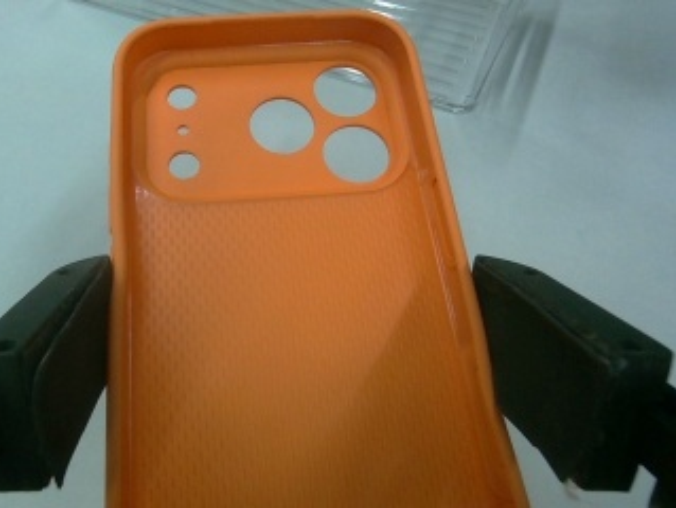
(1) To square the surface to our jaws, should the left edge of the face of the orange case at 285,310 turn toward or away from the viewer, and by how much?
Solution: turn it 1° away from the viewer
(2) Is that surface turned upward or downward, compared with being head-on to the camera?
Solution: up
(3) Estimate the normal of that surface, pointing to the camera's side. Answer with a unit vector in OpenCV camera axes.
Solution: x=0.20, y=-0.31, z=-0.93
